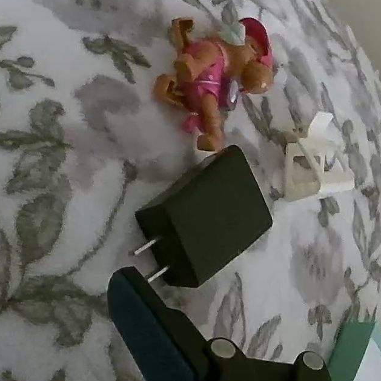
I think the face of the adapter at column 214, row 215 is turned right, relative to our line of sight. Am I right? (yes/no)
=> yes
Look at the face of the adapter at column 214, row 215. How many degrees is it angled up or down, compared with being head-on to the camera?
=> up by 8 degrees
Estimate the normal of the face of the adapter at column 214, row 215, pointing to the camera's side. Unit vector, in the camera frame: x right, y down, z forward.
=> (0.53, -0.18, -0.83)
